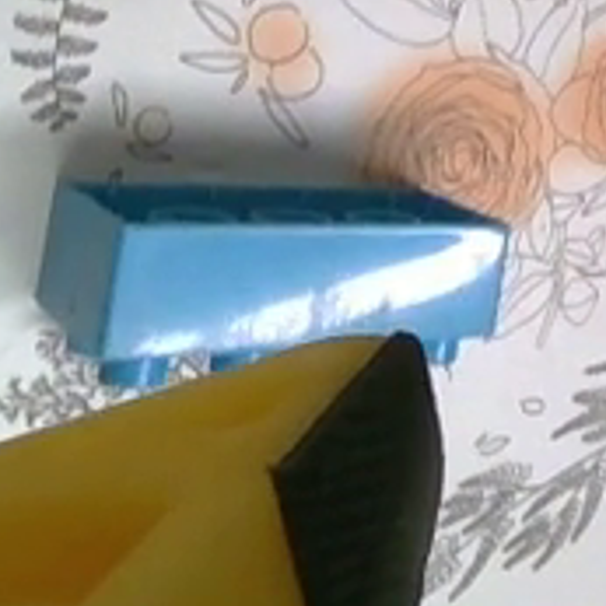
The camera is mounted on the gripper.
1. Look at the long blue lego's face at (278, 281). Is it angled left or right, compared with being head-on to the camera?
right
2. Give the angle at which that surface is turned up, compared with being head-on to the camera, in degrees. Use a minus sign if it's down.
-18
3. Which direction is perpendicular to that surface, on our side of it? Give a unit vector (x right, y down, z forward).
x=0.39, y=0.30, z=-0.87
